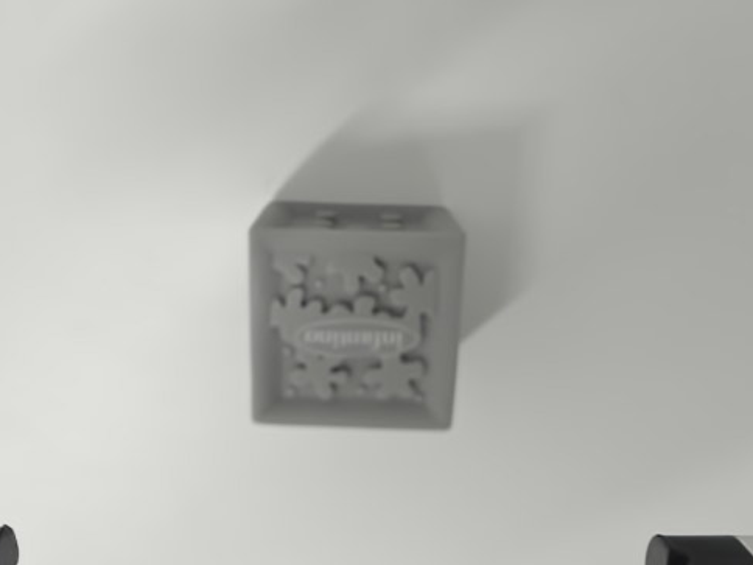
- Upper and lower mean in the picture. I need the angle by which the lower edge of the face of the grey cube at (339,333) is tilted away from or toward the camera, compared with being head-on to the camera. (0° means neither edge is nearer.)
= 16 degrees away
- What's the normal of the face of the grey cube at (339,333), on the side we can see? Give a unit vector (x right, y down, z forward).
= (0.02, 0.21, -0.98)
